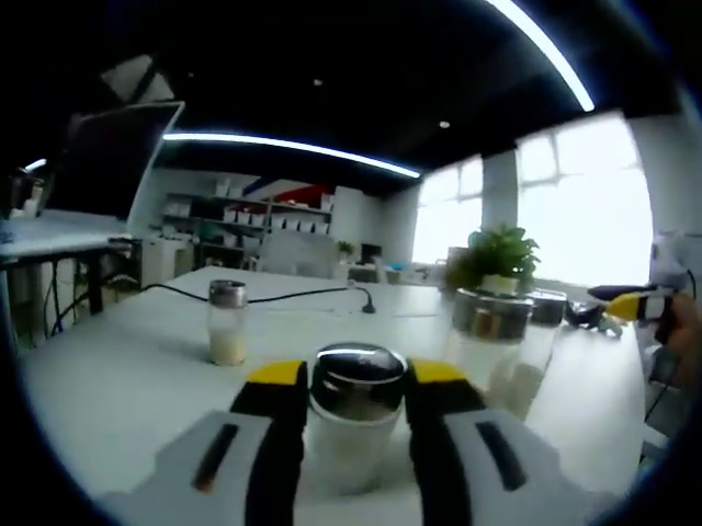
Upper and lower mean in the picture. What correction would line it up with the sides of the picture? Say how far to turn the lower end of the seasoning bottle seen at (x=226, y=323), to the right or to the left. Turn it right by 2°
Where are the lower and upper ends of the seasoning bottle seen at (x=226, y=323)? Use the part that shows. (x=226, y=365) and (x=229, y=280)
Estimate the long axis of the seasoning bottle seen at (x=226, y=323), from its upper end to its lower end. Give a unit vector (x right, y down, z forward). (-0.13, 0.99, -0.04)
